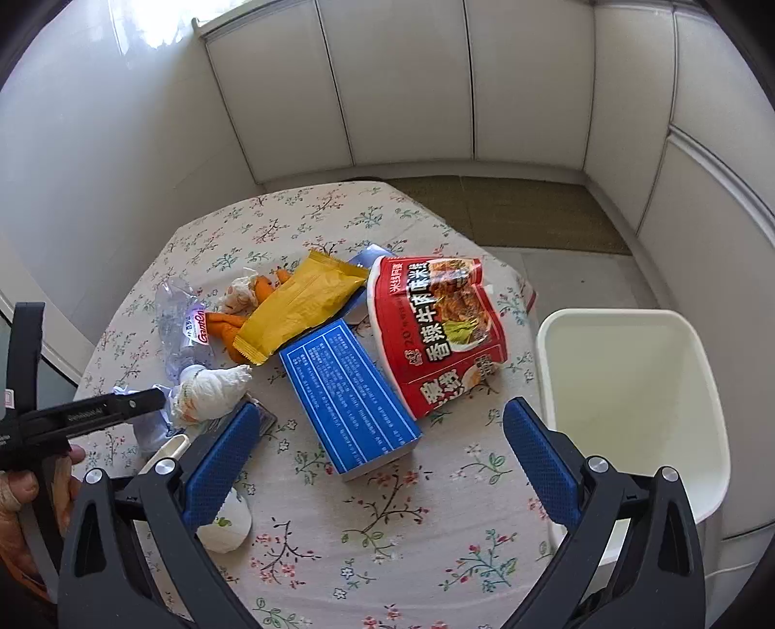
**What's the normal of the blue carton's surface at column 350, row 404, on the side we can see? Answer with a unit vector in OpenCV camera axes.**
[-0.14, -0.61, -0.78]

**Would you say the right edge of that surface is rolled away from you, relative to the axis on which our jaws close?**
No.

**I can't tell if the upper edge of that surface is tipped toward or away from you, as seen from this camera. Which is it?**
Away from me.

